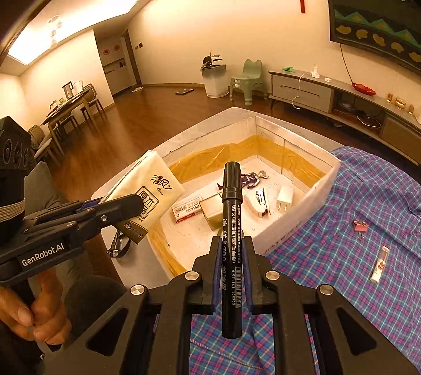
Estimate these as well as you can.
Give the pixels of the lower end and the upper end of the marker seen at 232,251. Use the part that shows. 231,339 and 232,161
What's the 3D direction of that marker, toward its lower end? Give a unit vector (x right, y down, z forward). [-0.06, 0.89, -0.46]
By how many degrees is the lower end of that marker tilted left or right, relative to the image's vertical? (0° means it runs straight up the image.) 0 deg
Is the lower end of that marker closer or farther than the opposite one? closer
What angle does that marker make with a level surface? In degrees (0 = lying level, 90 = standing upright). 16 deg
